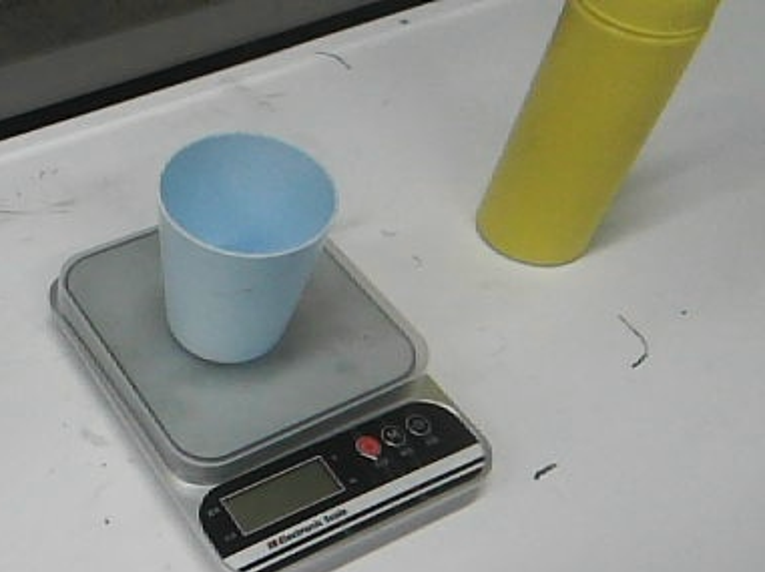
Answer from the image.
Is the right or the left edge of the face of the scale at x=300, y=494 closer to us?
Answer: the left edge
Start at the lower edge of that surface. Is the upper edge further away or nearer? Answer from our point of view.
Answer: further away
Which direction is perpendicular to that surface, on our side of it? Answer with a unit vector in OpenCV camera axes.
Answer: x=0.30, y=-0.63, z=-0.72
